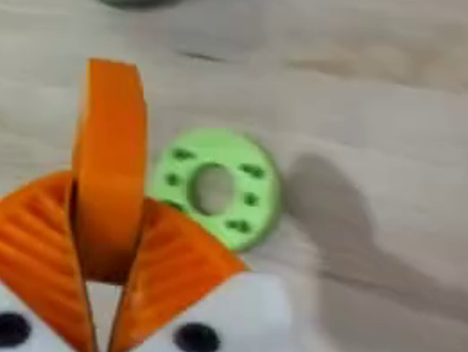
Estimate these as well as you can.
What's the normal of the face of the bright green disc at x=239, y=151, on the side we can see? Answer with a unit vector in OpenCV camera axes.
(-0.24, -0.15, -0.96)
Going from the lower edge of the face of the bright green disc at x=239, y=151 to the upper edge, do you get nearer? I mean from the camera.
No
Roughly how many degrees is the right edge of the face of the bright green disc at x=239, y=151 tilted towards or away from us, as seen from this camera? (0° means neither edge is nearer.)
Towards by 14°
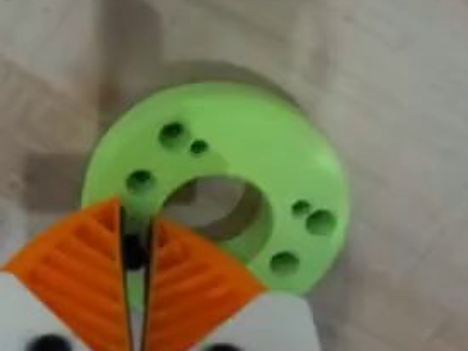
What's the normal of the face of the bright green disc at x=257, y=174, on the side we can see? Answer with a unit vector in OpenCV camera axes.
(0.16, 0.41, -0.90)
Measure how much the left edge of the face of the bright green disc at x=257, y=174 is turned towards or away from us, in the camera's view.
Towards by 12°
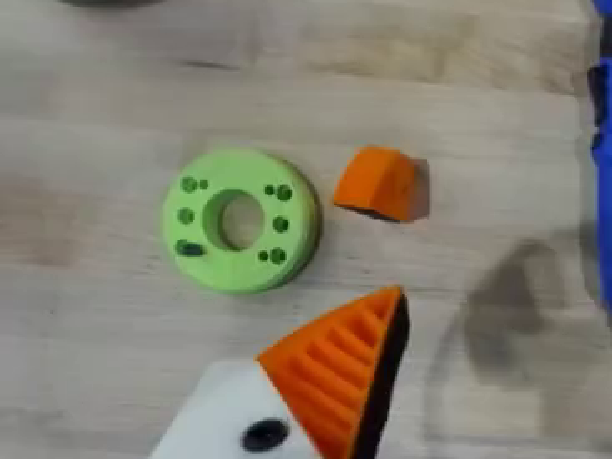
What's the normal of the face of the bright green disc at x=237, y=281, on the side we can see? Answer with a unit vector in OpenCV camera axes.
(-0.37, -0.06, -0.93)
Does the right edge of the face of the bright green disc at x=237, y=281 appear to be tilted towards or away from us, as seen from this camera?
Towards
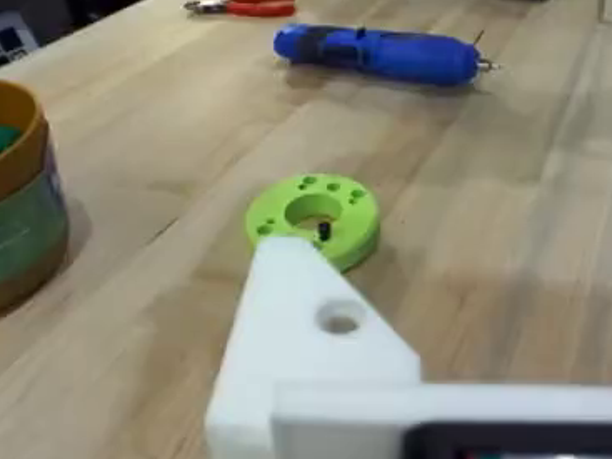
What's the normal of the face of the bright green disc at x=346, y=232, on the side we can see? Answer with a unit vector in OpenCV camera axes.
(-0.10, -0.73, -0.67)
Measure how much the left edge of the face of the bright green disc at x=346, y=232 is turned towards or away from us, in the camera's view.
Away by 5°
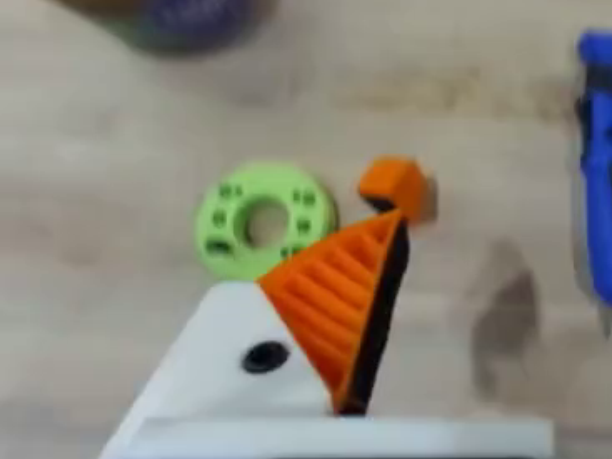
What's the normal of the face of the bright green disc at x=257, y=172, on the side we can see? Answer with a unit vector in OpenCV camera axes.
(-0.34, -0.22, -0.92)
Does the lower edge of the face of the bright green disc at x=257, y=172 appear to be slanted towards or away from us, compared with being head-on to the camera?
Towards
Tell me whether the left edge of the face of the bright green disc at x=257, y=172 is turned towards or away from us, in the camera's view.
Away
